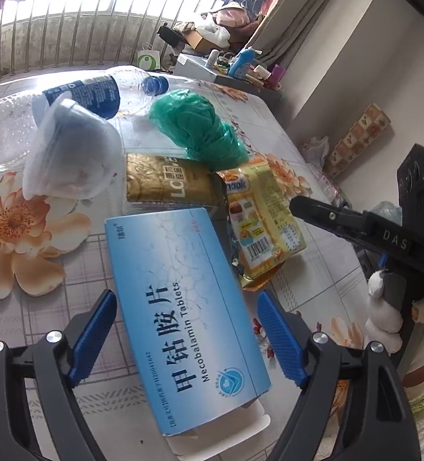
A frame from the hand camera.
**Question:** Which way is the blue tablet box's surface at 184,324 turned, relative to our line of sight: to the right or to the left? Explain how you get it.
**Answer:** Normal (right, down, forward): (0.39, -0.52, -0.76)
Result: right

